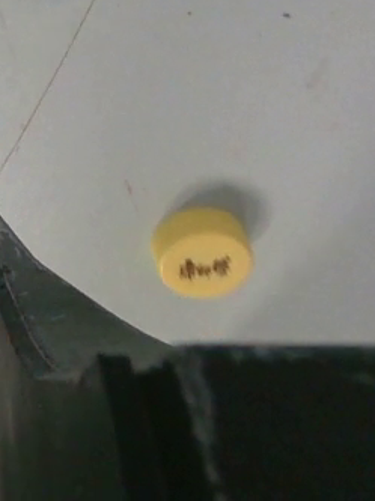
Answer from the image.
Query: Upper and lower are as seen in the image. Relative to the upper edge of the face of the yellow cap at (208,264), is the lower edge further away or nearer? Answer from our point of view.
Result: further away
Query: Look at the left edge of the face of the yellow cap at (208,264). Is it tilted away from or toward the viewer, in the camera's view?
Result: toward
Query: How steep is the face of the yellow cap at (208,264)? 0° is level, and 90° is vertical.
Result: 3 degrees
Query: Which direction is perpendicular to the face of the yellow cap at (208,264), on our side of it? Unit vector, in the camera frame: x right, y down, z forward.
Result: (0.17, 0.62, -0.76)
